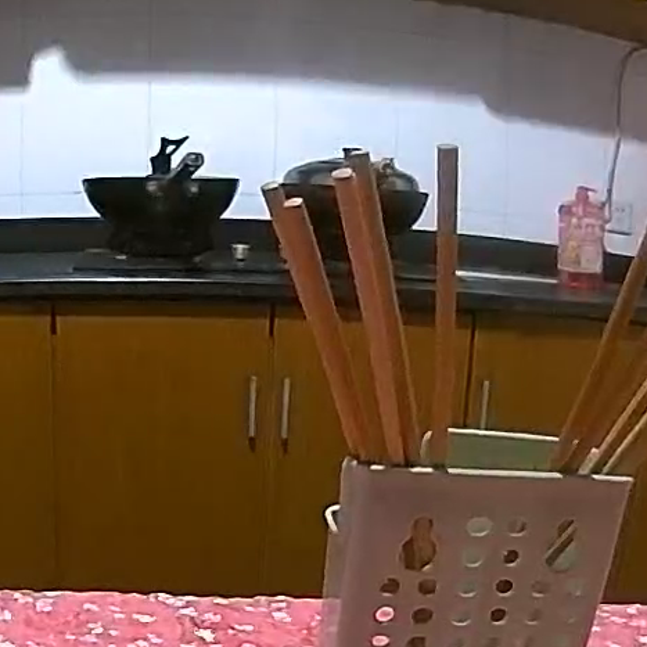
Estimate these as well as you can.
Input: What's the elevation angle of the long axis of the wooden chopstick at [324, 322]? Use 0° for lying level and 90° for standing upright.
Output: 62 degrees.
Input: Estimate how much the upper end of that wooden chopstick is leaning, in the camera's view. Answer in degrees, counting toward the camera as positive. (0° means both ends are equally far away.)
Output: 26
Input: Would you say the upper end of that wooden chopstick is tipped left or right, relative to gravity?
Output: Left.
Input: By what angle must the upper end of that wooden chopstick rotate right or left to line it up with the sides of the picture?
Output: Turn it 18 degrees right.
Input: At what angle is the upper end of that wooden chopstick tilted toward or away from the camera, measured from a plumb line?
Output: 20 degrees toward the camera.
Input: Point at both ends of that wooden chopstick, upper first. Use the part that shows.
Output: [276, 182] and [368, 464]
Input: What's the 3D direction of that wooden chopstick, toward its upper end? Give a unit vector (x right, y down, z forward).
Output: [-0.27, -0.86, -0.42]
